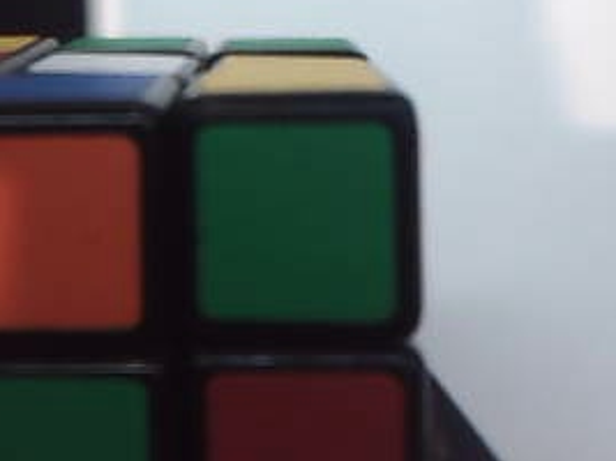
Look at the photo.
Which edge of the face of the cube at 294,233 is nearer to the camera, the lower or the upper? The upper edge
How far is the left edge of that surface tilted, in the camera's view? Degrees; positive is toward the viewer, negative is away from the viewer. 1
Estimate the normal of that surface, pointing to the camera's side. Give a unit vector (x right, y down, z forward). [0.04, 0.25, -0.97]
